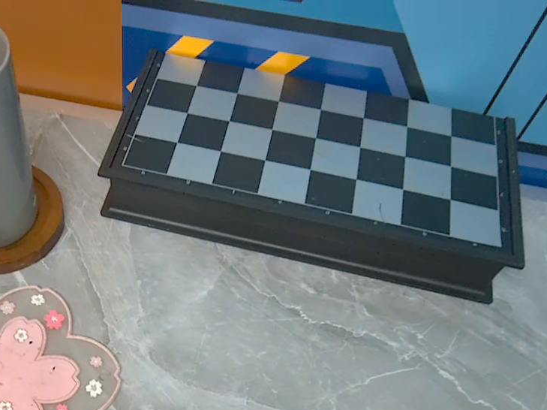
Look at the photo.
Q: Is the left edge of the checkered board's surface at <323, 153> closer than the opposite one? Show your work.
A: Normal (right, down, forward): (0.20, -0.74, -0.64)
Result: Yes
